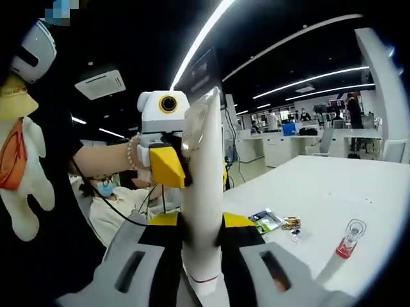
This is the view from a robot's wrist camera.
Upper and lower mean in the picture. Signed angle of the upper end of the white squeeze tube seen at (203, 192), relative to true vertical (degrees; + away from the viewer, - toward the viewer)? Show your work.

Ends: upper (206, 87); lower (200, 295)
Axis, lower to upper (right, down, forward): [0.03, -1.00, 0.02]
Up: [-0.18, -0.97, -0.15]
Result: 8

